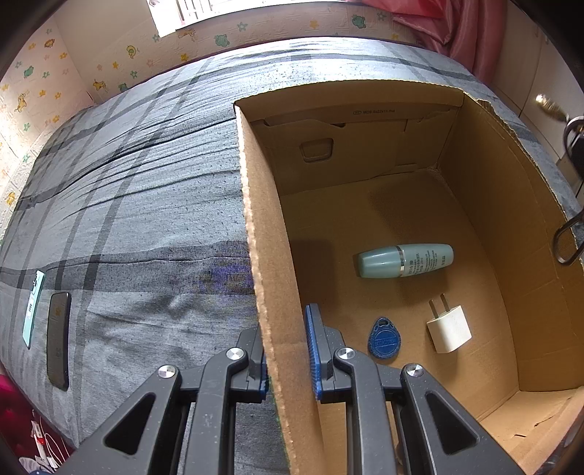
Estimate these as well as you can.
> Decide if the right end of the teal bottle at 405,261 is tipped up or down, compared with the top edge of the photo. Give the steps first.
Ends: right 453,254; left 356,268
Result: up
